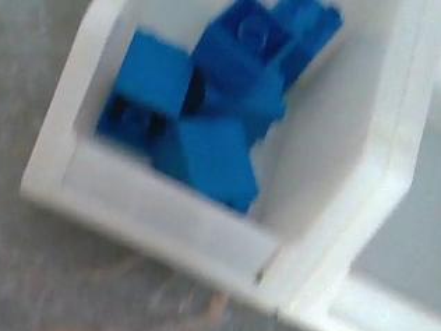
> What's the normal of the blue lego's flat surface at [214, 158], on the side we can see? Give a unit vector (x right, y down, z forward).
(0.39, -0.51, -0.77)
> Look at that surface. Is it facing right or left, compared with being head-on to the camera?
right
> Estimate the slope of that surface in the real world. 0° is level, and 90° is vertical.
3°
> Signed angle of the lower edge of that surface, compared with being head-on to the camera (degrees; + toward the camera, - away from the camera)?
34
